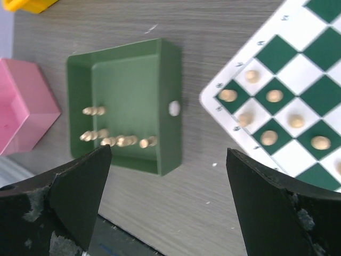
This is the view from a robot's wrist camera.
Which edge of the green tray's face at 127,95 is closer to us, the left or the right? Right.
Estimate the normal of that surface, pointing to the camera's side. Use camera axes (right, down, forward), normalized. (-0.46, 0.09, -0.88)
